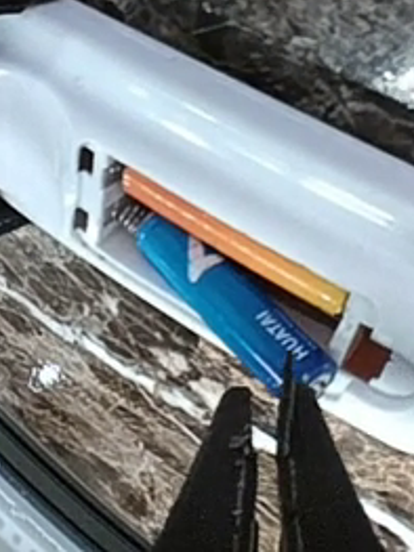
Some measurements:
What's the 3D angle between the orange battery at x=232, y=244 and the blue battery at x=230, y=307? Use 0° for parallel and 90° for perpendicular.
12°
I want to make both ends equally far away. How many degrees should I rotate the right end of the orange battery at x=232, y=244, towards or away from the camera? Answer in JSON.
{"turn": "away", "degrees": 18}
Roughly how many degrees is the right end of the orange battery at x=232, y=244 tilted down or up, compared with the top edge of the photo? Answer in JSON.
{"direction": "down", "degrees": 30}
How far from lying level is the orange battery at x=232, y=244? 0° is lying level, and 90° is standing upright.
0°
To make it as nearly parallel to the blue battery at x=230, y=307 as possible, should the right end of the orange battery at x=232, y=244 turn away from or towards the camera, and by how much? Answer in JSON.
{"turn": "towards", "degrees": 3}
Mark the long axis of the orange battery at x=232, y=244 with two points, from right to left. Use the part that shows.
x=344, y=307 and x=121, y=177
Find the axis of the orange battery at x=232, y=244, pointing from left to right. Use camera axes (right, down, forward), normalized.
(0.81, 0.50, -0.30)
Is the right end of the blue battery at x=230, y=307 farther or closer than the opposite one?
Closer
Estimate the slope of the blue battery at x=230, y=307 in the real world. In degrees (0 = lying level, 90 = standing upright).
11°
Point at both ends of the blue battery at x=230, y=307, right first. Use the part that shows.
x=321, y=390 and x=143, y=221
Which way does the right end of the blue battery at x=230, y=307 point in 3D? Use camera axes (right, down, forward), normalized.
(0.67, 0.66, -0.34)
